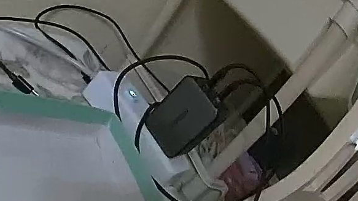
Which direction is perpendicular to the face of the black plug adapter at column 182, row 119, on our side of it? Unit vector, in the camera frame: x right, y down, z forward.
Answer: (-0.36, 0.07, -0.93)
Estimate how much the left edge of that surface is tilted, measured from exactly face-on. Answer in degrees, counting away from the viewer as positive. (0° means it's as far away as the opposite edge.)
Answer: 21
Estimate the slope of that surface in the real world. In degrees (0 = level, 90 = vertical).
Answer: 90°
